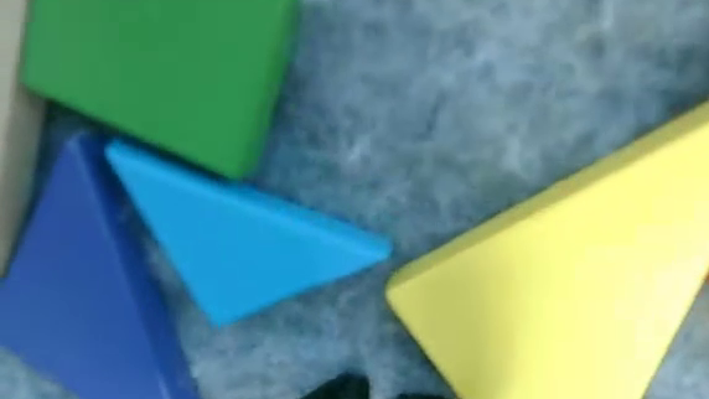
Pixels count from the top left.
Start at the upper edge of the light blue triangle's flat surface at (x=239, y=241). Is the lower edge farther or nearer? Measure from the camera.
farther

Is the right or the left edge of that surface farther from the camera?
left

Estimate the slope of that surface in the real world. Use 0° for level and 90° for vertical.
1°

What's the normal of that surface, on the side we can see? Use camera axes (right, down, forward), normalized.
(-0.13, 0.27, -0.95)

